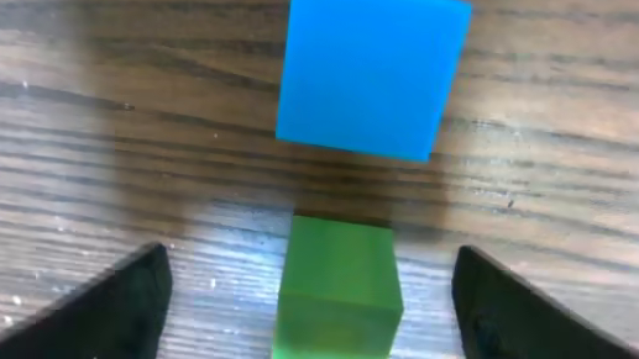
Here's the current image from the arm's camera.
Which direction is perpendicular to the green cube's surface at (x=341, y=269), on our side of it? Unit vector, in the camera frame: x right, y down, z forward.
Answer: (0.13, -0.84, -0.53)
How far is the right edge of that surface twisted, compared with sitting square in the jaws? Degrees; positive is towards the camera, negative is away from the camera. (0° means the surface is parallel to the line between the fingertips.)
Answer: -6
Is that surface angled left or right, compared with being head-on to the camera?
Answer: Right.
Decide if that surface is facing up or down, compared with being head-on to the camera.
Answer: Up.
